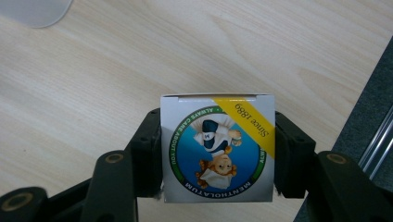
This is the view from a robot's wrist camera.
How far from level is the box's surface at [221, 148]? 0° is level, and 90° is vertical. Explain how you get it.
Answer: Normal (right, down, forward): x=-0.01, y=0.04, z=-1.00
Up: x=0.03, y=0.04, z=-1.00
Result: 2°
